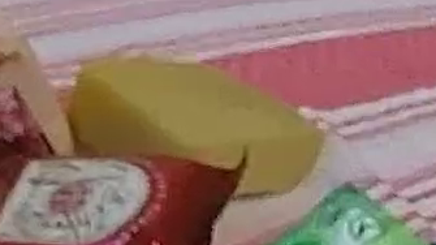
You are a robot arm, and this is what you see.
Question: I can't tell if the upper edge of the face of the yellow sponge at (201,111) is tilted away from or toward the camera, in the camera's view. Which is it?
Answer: Away from the camera.

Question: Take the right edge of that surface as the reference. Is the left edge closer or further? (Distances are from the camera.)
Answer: Closer.

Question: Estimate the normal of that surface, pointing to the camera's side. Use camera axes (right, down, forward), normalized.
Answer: [0.39, -0.84, -0.37]

